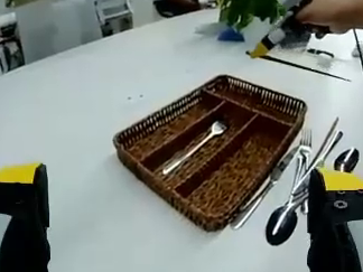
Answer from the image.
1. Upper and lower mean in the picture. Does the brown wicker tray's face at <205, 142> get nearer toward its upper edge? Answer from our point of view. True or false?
false
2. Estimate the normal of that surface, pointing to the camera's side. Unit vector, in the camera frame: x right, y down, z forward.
x=-0.05, y=-0.73, z=-0.68
